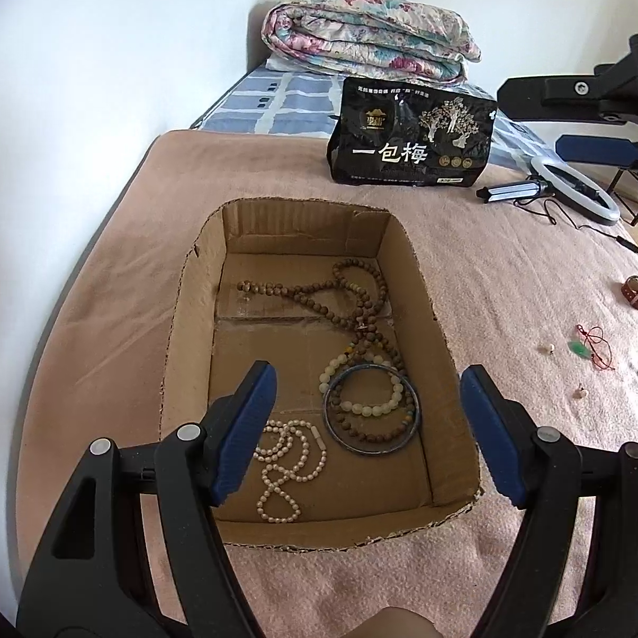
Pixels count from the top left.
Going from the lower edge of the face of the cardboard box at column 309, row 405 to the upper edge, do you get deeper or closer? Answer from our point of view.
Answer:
Deeper
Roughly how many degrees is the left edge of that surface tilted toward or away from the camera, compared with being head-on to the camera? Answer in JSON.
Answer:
{"direction": "toward", "degrees": 2}
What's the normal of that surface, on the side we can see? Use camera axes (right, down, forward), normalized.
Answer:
(0.08, -0.56, -0.82)
